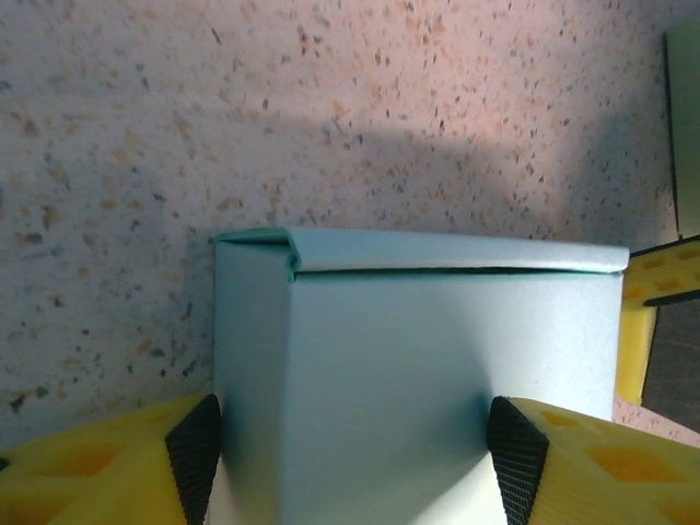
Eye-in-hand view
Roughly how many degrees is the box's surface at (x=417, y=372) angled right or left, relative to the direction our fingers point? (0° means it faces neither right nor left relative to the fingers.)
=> 32 degrees right
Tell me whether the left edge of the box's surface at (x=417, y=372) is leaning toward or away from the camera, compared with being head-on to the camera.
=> toward
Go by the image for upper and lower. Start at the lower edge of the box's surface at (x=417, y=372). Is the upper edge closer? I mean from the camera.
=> yep
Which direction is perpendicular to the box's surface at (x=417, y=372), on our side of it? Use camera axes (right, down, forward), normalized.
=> (0.50, 0.13, -0.86)
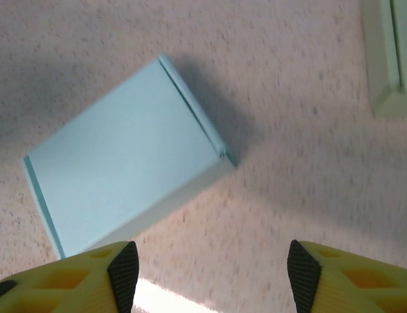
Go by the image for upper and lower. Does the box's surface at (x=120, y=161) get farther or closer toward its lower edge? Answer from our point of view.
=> closer
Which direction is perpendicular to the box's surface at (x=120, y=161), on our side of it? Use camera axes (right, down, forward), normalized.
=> (-0.26, -0.20, -0.94)
